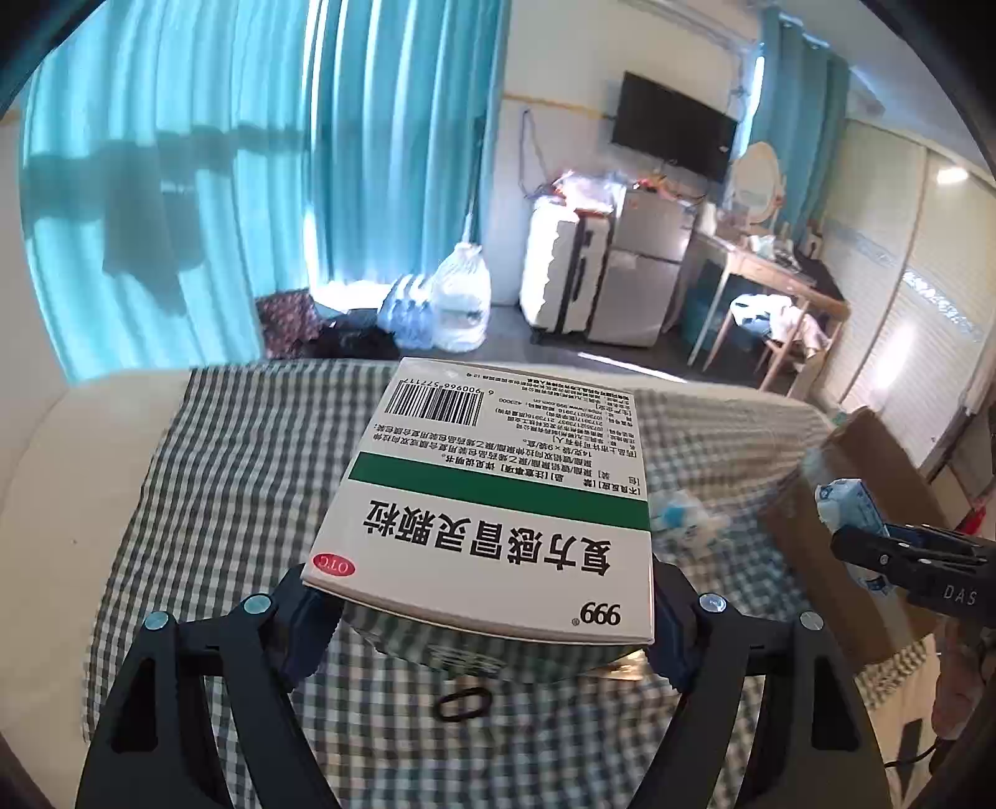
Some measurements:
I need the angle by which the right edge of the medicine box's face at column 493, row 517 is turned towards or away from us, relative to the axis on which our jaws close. away from us by 2°
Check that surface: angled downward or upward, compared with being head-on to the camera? upward
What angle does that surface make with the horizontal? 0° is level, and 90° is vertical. 4°
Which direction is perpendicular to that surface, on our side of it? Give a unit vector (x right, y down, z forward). (0.08, -0.68, -0.72)
